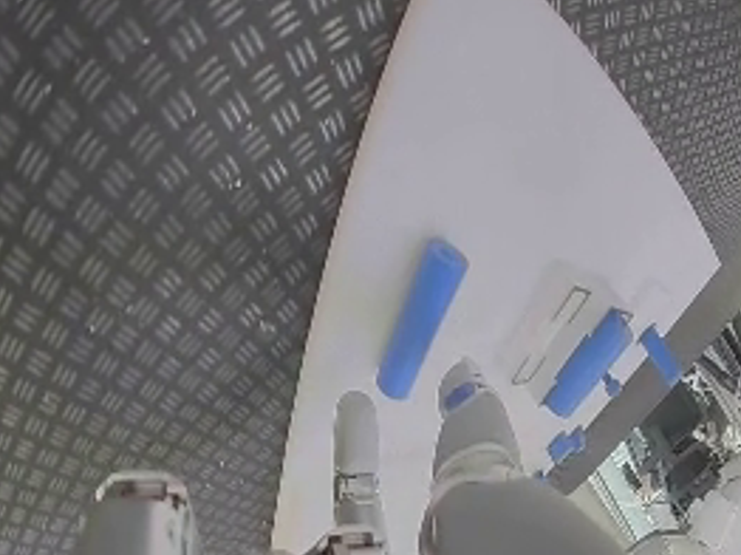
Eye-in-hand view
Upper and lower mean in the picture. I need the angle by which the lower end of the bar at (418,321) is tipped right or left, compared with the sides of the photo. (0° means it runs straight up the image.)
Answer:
Left by 24°.
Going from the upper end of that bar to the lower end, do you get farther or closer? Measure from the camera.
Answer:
Farther.
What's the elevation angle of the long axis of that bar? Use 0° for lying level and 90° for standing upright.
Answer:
0°.
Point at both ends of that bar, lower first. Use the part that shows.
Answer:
(386,396) and (452,246)
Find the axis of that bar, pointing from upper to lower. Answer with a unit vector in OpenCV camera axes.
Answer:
x=-0.35, y=0.83, z=0.44
